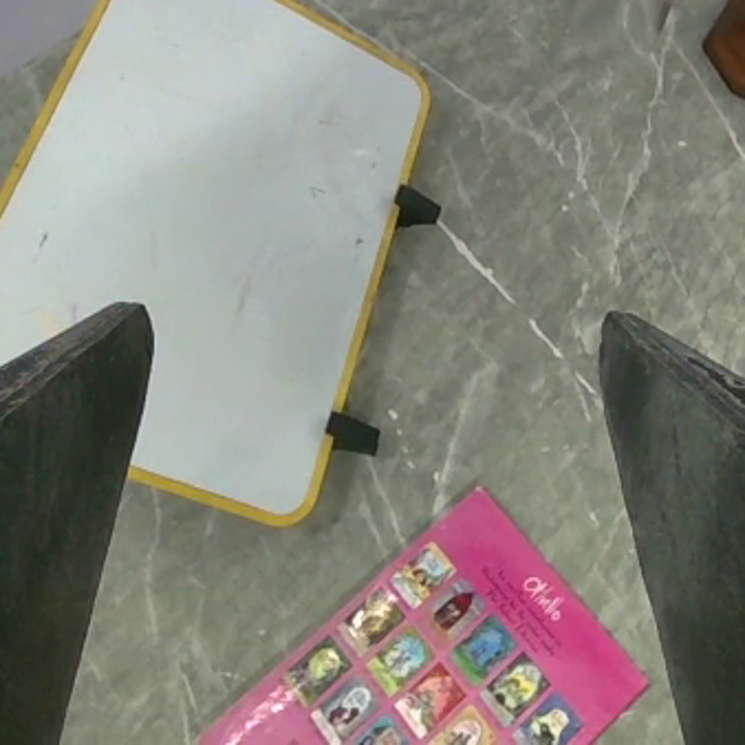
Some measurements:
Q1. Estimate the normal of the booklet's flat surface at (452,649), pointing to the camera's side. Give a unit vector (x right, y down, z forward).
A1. [-0.07, -0.27, -0.96]

